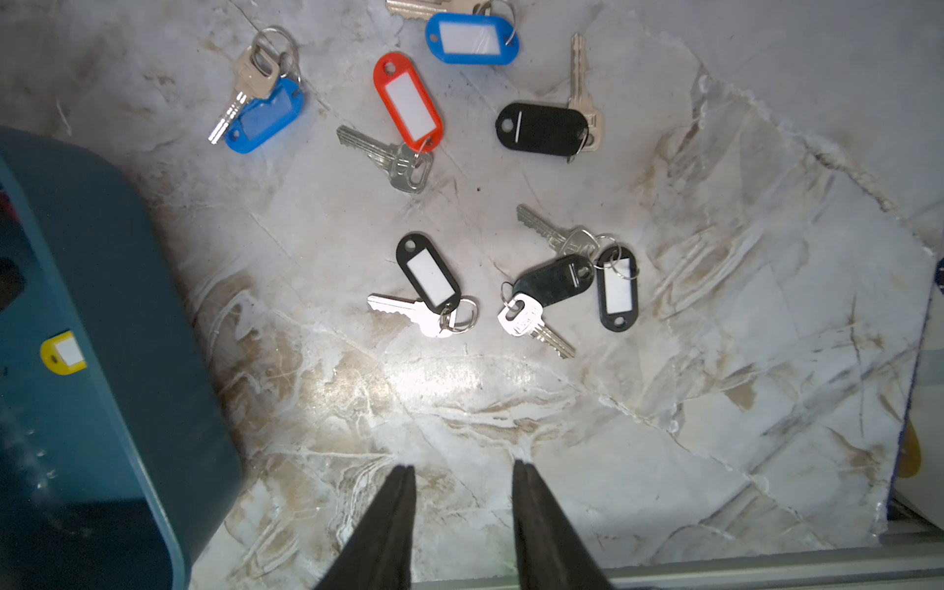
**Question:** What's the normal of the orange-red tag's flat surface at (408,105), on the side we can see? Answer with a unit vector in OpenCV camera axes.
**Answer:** (0.03, 0.18, -0.98)

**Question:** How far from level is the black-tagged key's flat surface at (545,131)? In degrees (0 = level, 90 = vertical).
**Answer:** 5°

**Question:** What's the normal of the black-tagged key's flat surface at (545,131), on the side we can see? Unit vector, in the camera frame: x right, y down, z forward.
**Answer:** (-0.07, 0.21, -0.98)

